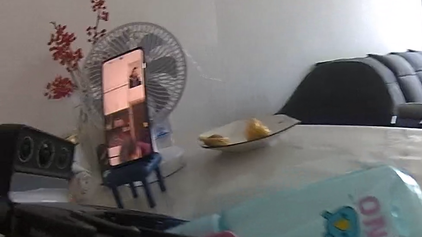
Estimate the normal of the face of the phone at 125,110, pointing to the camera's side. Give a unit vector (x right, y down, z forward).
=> (-0.22, -0.12, -0.97)
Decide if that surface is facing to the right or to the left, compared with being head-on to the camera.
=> left
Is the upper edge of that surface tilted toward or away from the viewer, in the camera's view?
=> away
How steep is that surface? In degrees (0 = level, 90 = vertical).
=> 72 degrees
